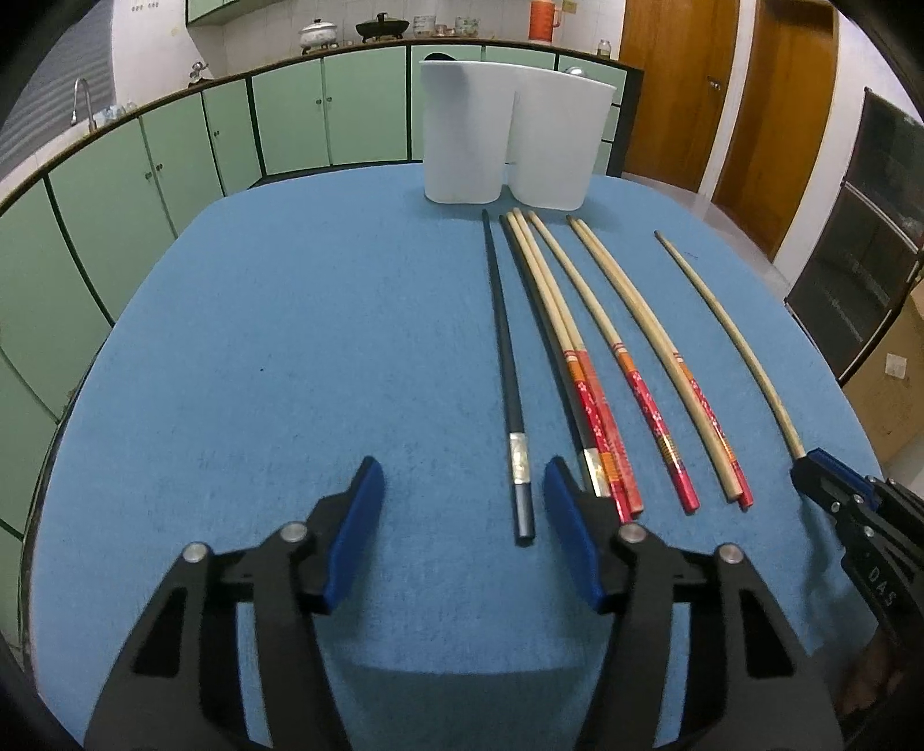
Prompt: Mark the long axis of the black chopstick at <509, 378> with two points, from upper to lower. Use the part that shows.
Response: <483, 210> and <527, 547>

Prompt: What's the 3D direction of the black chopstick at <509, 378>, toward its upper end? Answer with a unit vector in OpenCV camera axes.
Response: [-0.02, -0.77, 0.64]

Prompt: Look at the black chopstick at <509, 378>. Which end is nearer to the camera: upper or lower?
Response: the lower end

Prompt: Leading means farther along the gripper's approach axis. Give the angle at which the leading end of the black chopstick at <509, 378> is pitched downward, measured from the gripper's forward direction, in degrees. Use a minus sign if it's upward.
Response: -36

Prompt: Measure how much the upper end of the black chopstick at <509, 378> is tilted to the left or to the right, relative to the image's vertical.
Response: to the left by 7°

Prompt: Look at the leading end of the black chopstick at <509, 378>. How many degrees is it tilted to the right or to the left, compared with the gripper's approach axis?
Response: to the left by 1°

